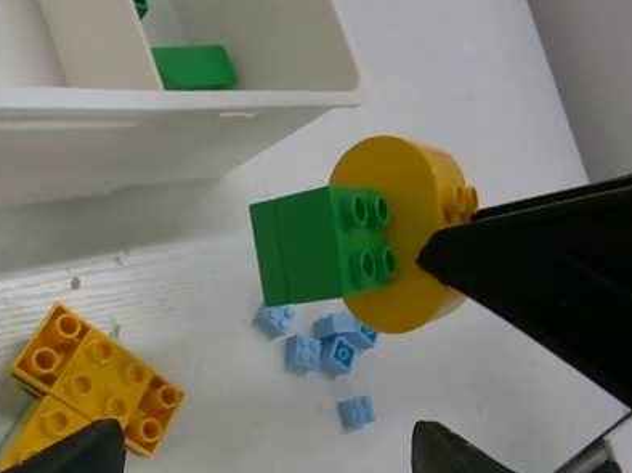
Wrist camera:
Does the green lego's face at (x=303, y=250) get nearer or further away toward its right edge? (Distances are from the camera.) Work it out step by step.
Normal (right, down, forward): x=-0.51, y=0.02, z=-0.86
Result: Nearer.
